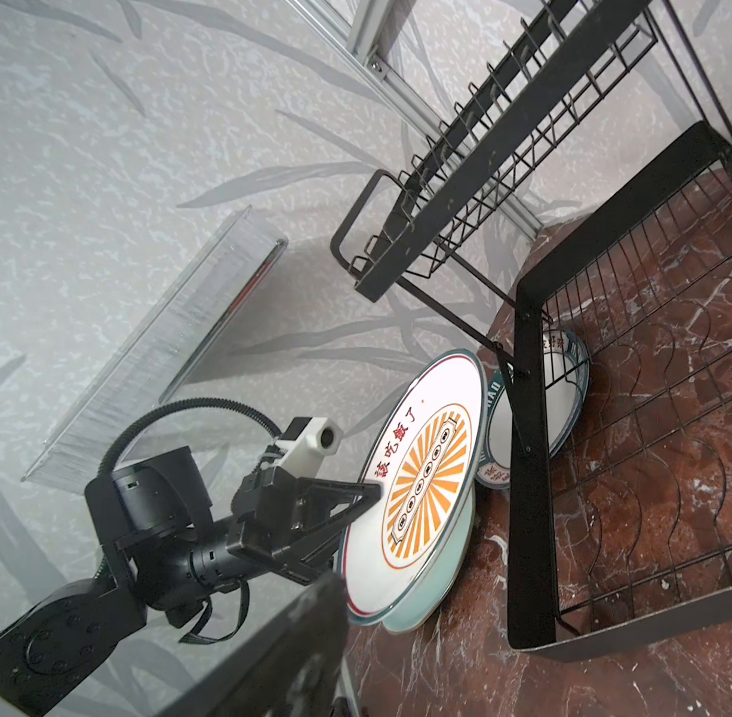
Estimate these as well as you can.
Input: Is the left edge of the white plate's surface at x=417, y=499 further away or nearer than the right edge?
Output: Further away.
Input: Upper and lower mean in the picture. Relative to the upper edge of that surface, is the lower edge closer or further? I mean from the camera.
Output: Closer.
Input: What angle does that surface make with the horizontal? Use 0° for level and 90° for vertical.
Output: 3 degrees.
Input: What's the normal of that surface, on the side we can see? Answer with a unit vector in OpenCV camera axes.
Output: [-0.87, -0.45, -0.20]
